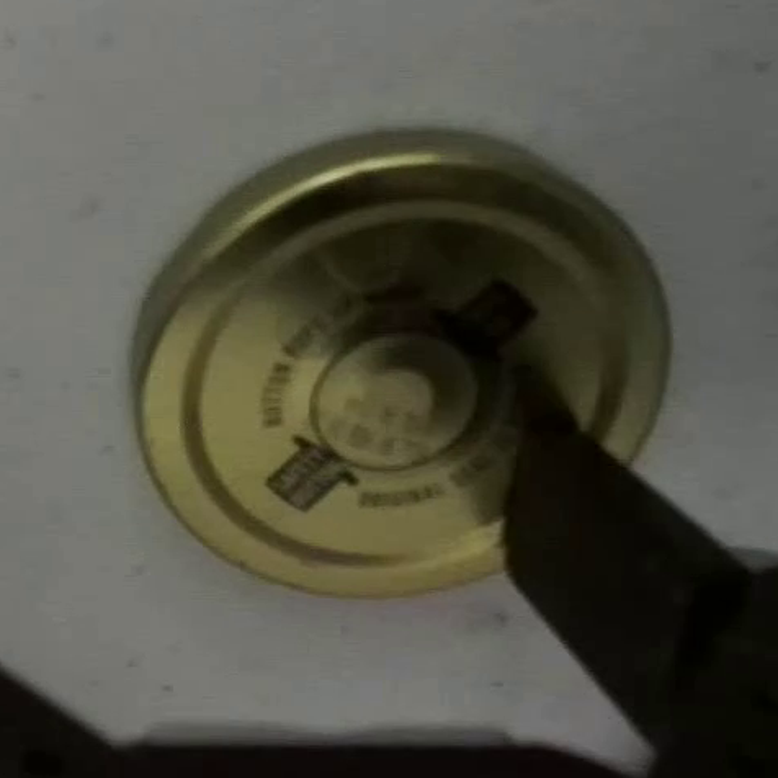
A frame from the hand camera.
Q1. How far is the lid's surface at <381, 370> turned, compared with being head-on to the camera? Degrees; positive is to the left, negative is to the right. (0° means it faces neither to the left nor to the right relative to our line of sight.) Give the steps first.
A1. Normal (right, down, forward): x=0.26, y=0.51, z=-0.82
Result: -18

